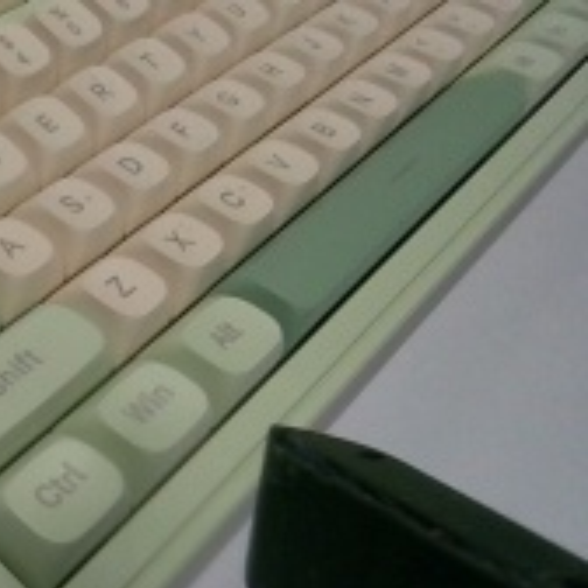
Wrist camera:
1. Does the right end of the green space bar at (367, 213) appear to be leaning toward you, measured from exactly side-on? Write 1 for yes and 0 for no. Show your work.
Ends: right (522, 81); left (246, 318)
Axis, left to right (right, down, forward): x=0.43, y=-0.43, z=0.80
Result: 0
